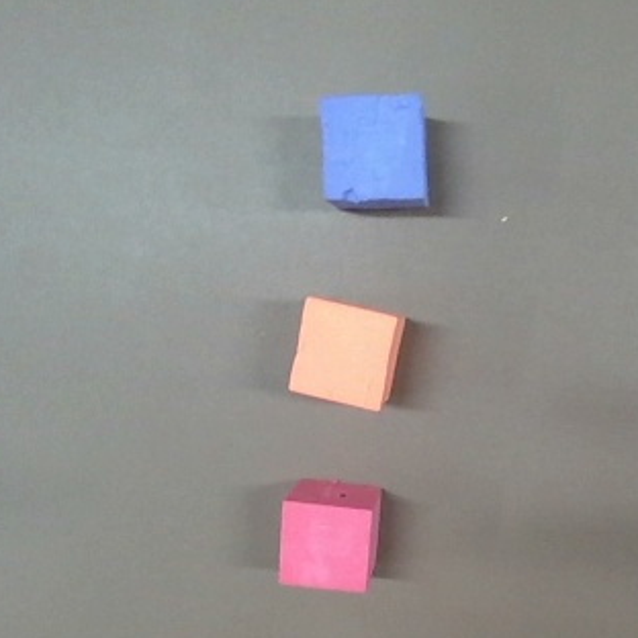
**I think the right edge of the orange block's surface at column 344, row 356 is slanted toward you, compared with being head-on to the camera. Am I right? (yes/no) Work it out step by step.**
Normal (right, down, forward): (-0.19, 0.05, -0.98)
Result: Yes

